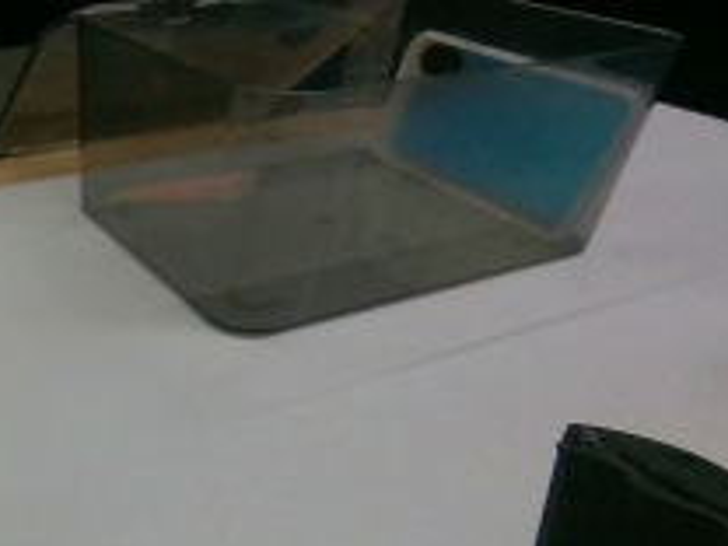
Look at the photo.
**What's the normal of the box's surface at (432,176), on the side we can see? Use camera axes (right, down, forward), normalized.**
[0.64, 0.45, -0.62]

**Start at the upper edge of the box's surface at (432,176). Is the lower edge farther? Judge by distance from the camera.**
Yes.

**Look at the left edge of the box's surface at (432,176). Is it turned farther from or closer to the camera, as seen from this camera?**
Closer.

